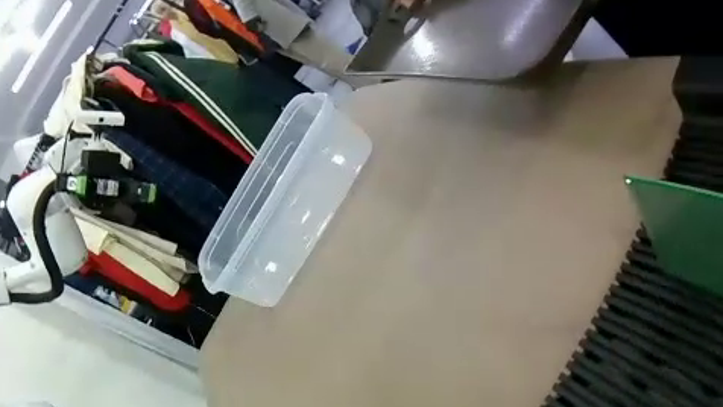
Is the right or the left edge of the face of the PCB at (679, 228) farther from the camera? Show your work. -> Normal (right, down, forward): x=-0.66, y=0.73, z=-0.17
Result: The left edge
